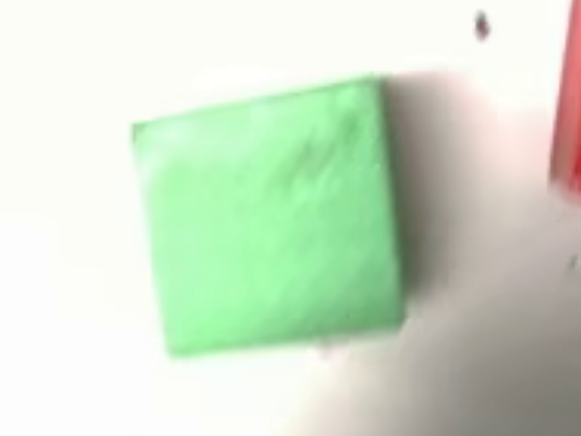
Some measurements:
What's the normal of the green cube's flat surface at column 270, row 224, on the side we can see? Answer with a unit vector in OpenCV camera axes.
(-0.06, 0.06, -1.00)
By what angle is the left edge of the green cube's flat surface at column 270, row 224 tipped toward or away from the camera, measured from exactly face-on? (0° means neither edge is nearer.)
4° away
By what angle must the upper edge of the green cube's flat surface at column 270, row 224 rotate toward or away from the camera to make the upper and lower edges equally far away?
turn it 4° away from the camera
